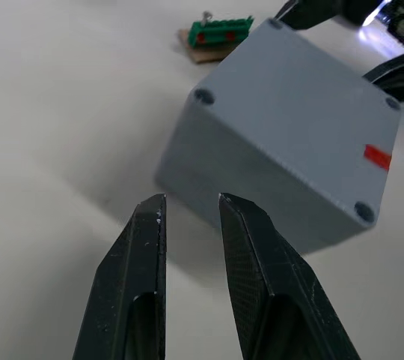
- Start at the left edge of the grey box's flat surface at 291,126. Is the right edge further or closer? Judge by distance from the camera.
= further
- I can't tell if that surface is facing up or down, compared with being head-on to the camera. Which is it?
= up
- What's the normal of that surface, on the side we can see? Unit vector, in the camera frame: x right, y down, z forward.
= (0.37, -0.44, -0.82)
